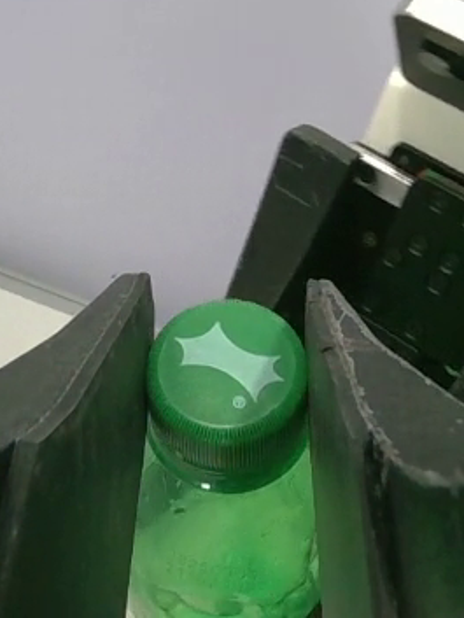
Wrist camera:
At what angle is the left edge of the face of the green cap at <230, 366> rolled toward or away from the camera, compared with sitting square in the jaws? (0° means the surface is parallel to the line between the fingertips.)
Toward by 4°

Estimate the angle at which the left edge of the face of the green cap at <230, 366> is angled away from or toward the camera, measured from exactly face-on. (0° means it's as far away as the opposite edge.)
Toward by 2°

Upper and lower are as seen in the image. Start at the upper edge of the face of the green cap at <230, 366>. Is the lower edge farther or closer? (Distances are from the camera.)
Closer

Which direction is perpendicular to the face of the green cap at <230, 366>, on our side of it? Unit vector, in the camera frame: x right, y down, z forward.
[0.04, -0.46, -0.89]

